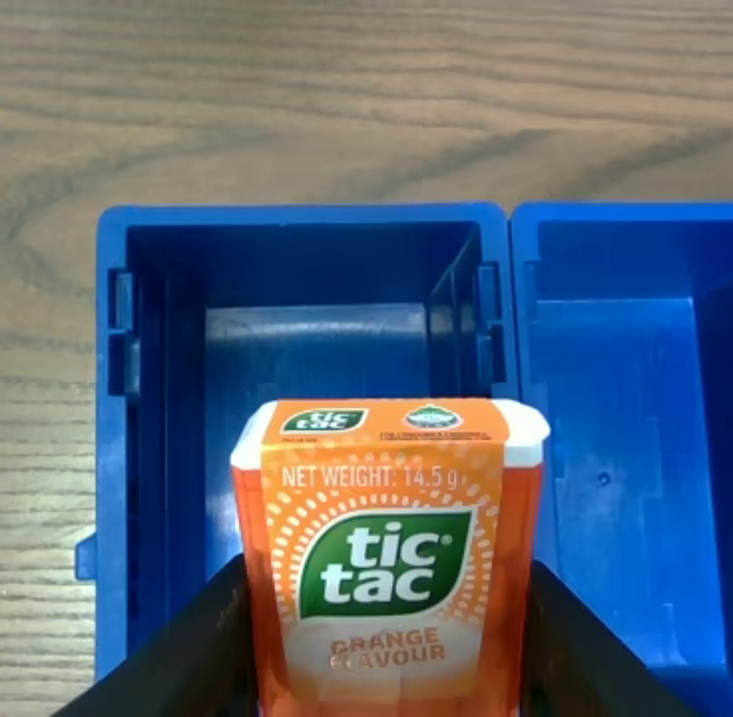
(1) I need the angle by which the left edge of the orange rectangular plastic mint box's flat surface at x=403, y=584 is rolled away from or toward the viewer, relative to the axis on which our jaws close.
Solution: 4 degrees toward
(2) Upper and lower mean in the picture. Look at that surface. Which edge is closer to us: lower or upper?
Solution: upper
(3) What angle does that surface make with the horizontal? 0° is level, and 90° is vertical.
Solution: 24 degrees
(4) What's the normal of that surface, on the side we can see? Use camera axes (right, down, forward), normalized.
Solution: (-0.02, 0.27, -0.96)
